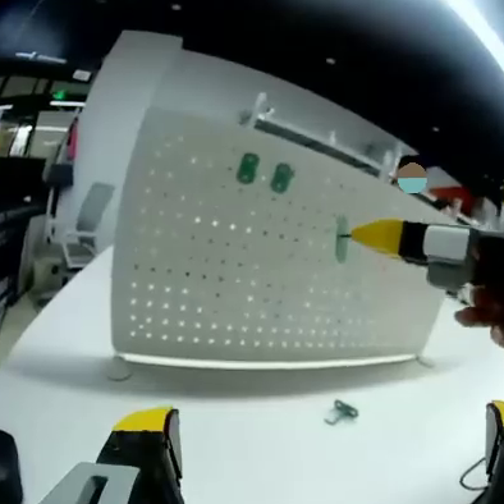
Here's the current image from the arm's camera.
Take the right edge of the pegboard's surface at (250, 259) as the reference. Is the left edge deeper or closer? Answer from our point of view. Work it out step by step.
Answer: Normal (right, down, forward): (0.24, 0.21, -0.95)
Result: closer
